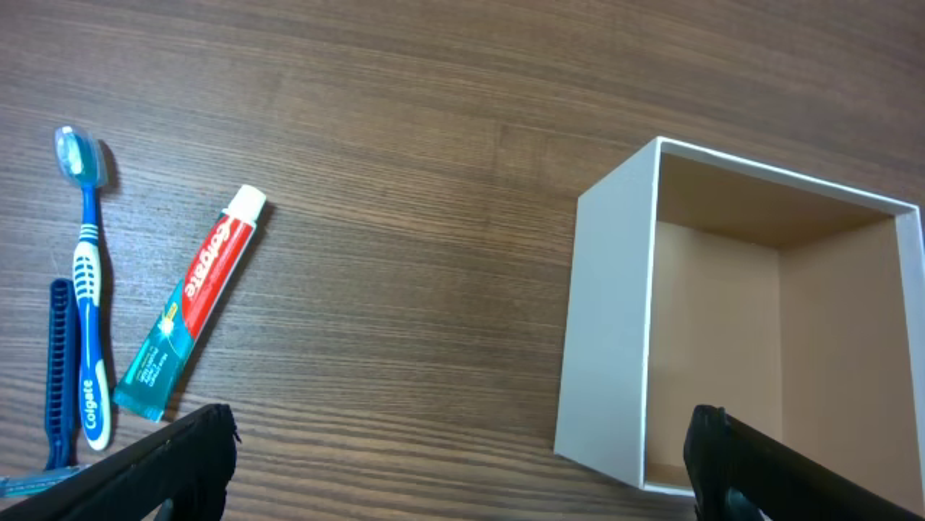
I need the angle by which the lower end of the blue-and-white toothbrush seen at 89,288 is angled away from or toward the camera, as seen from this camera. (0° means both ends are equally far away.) toward the camera by 13 deg
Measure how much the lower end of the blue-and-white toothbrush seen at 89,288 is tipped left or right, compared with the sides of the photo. right by 2 deg
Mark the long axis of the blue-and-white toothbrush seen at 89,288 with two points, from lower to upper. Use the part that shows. 95,450 and 84,127
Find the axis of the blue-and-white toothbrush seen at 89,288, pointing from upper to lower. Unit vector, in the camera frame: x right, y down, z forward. [0.18, 0.97, -0.18]
